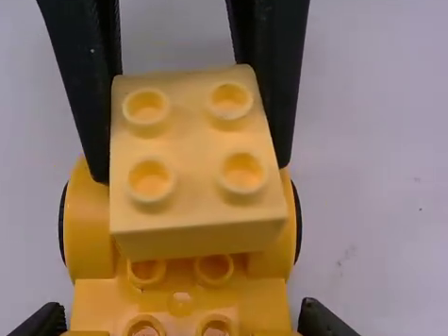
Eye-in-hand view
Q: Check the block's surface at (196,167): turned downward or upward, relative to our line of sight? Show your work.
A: Normal (right, down, forward): (0.07, -0.47, -0.88)
Result: Upward
